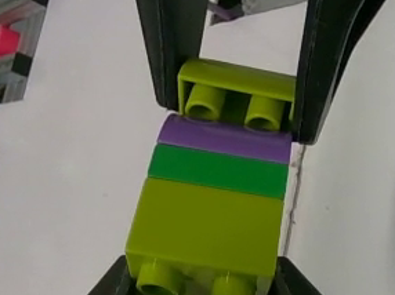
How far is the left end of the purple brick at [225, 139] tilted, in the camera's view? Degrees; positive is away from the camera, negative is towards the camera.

3

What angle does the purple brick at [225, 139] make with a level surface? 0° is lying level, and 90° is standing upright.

44°.

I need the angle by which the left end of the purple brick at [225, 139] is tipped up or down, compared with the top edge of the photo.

Up by 9°.

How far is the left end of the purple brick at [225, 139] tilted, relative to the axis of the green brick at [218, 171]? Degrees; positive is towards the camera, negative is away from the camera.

2

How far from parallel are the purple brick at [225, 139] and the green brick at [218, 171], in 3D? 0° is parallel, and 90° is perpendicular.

2°.

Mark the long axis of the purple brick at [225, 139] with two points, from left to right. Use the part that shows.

[160, 128] and [291, 149]

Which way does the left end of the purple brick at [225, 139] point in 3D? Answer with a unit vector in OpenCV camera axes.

[-0.98, -0.16, 0.10]

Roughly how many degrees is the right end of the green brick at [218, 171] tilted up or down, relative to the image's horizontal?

Down by 10°.

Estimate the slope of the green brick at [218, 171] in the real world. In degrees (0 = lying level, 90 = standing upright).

42°.

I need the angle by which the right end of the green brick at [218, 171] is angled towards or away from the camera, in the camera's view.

Towards the camera by 5°.

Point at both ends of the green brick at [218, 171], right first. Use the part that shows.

[286, 182] and [150, 159]

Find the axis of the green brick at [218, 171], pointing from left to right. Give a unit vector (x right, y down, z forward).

[0.98, 0.16, -0.13]

